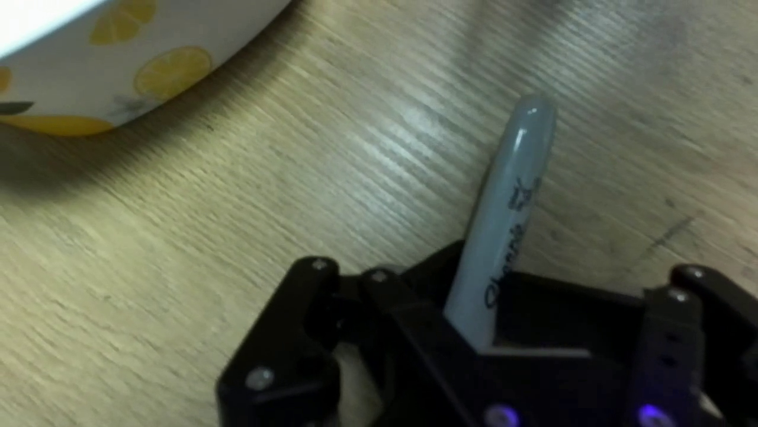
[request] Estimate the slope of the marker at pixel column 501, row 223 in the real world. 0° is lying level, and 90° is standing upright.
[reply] 1°
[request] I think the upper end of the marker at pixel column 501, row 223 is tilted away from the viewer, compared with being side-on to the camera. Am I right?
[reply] Yes
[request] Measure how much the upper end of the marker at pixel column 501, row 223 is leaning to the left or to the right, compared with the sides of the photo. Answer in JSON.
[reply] {"direction": "right", "degrees": 19}
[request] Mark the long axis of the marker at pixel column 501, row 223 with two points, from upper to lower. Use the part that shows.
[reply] column 544, row 97 and column 459, row 344
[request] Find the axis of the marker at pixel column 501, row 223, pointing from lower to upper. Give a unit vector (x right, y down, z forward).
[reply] (0.35, -0.93, 0.11)
